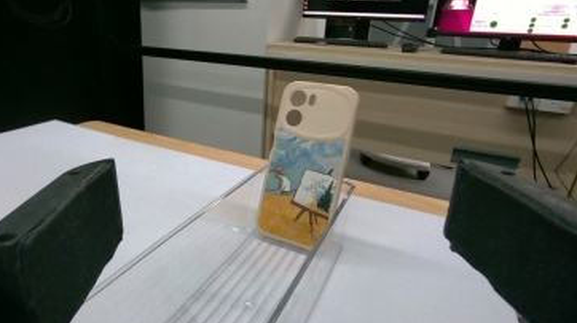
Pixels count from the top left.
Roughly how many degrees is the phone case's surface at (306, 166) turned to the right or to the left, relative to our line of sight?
Left by 16°
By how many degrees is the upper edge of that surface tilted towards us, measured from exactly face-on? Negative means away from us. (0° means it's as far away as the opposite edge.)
-3
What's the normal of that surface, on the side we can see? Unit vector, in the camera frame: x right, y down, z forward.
x=-0.33, y=-0.06, z=-0.94
